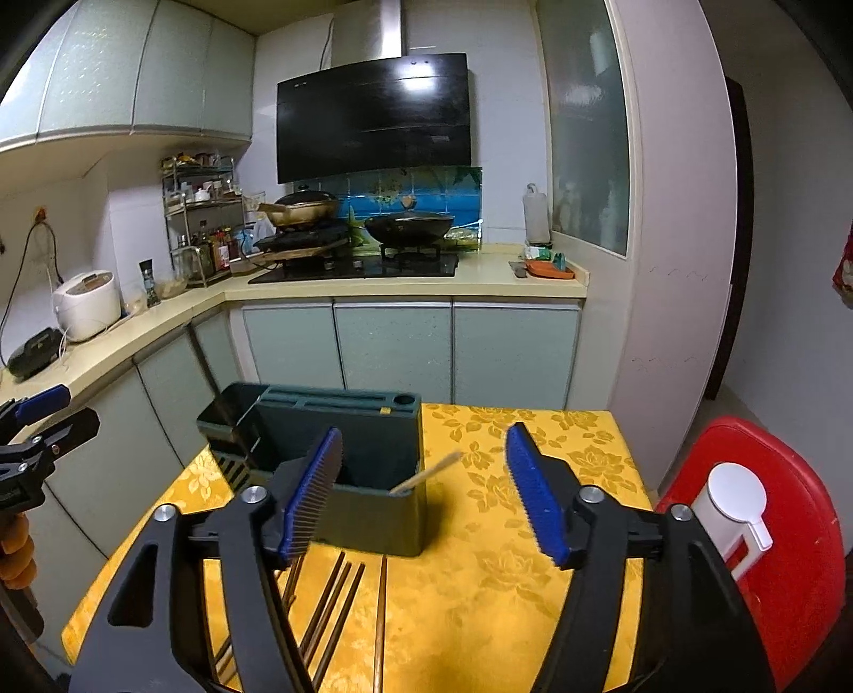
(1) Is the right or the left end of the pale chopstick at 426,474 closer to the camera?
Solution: the right end
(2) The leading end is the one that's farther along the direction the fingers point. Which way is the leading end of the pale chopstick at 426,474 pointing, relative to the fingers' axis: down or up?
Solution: down
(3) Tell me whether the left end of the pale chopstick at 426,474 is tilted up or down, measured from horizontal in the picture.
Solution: down
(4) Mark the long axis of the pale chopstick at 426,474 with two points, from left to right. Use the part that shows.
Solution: 389,494 and 462,453
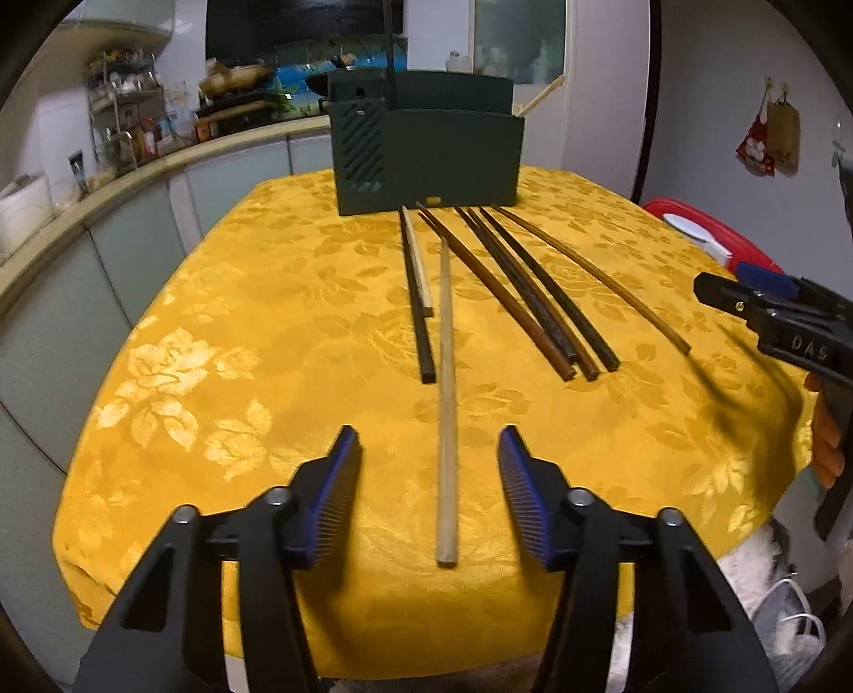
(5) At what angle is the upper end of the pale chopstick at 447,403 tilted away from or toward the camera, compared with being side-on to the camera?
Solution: away from the camera by 52°
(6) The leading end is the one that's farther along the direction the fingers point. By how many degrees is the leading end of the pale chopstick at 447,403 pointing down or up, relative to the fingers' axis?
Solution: up by 28°
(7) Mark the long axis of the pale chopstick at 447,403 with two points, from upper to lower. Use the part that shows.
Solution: 445,237 and 446,567
